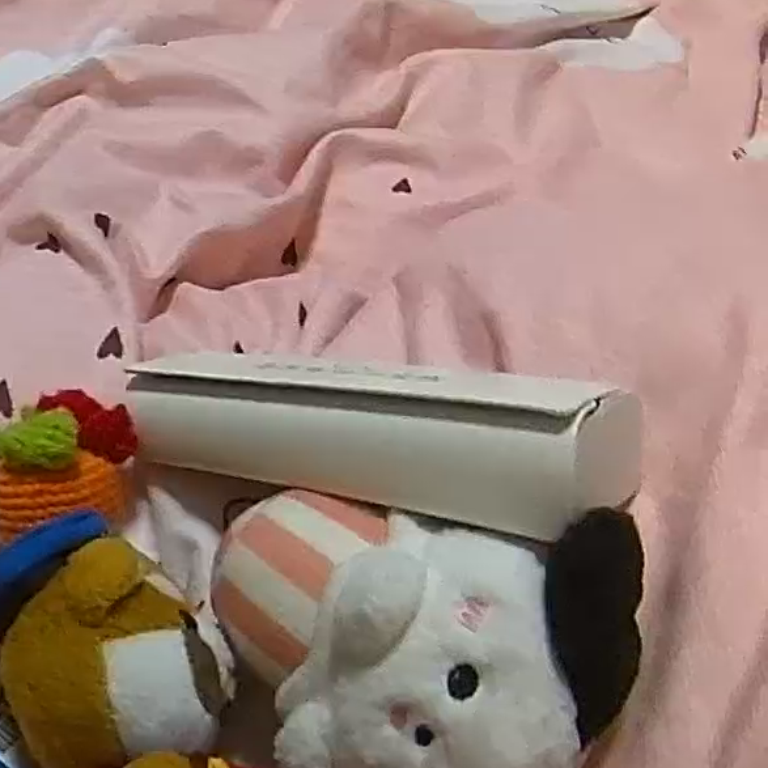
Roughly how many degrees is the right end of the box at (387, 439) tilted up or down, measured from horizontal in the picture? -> down by 11 degrees
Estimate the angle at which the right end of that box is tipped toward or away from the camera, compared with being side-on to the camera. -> toward by 34 degrees
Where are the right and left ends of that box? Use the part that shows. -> (638, 493) and (127, 396)
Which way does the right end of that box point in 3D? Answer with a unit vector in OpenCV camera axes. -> x=0.84, y=0.08, z=-0.53
